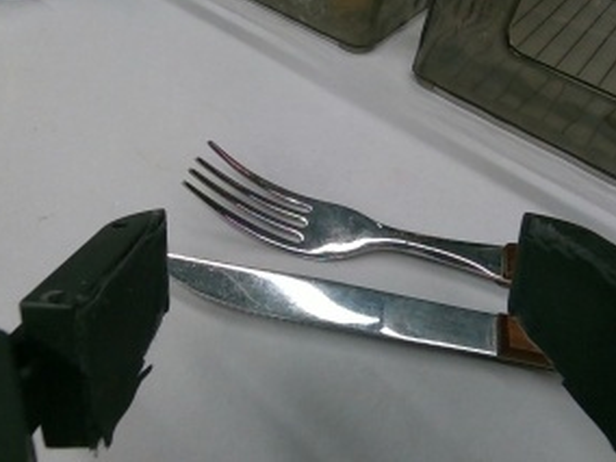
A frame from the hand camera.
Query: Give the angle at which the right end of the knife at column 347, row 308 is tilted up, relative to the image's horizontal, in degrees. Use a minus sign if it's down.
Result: -11
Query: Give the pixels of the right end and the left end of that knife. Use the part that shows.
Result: column 551, row 347 and column 165, row 273
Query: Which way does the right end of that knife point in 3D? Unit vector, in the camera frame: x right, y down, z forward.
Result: (0.98, 0.17, -0.08)
